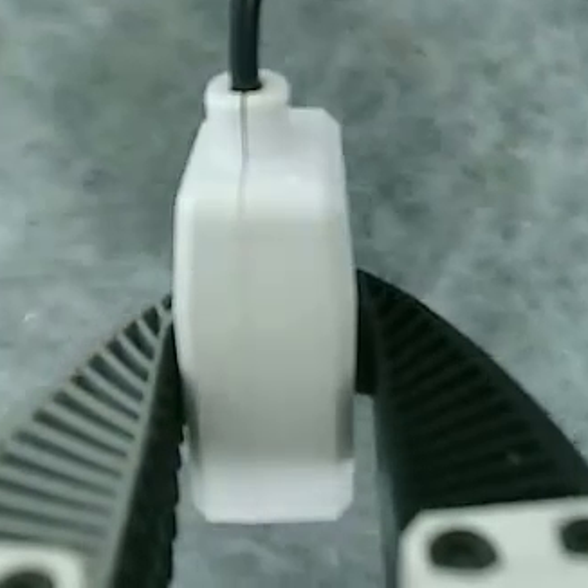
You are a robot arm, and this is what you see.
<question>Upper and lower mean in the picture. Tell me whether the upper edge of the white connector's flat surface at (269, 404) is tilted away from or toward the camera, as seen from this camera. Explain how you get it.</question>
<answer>Normal (right, down, forward): [-0.01, 0.42, -0.91]
Result: toward</answer>
